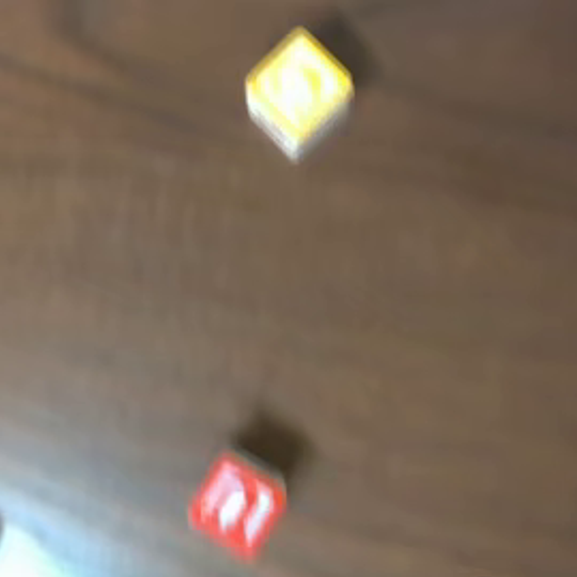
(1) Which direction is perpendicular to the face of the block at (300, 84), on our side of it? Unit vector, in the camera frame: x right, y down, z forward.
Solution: x=0.03, y=0.06, z=-1.00
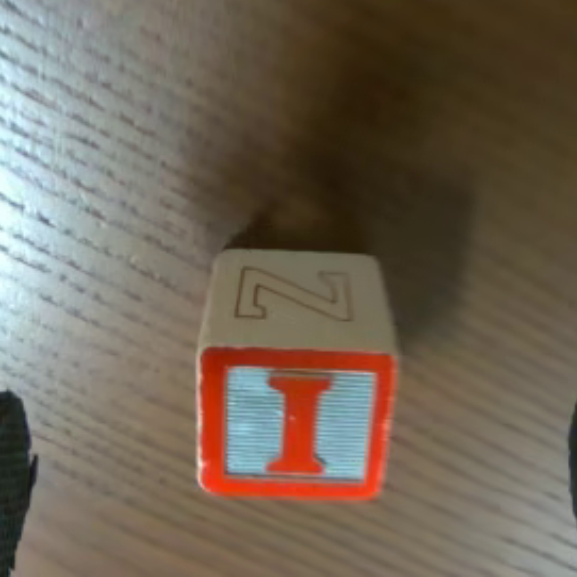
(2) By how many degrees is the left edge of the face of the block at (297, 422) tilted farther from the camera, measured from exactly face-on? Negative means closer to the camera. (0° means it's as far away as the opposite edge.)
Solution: -1
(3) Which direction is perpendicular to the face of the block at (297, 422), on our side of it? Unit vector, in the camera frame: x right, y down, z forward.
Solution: x=0.00, y=0.50, z=-0.87
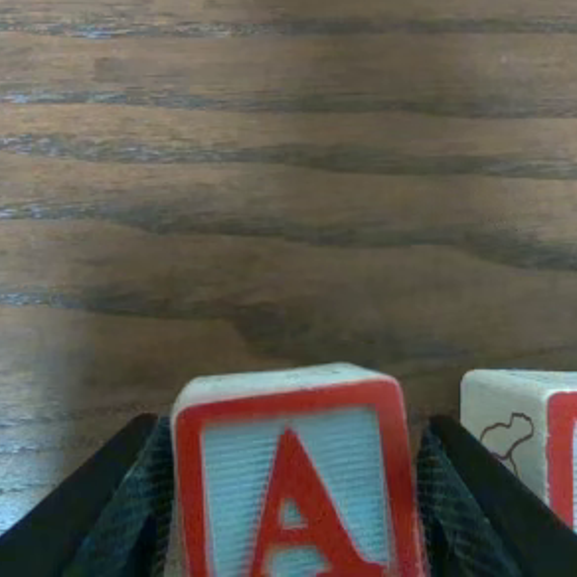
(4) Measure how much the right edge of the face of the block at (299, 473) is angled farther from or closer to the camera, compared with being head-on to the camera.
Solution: farther by 7°
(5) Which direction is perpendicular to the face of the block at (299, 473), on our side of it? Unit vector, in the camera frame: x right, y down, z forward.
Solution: x=0.11, y=-0.04, z=-0.99
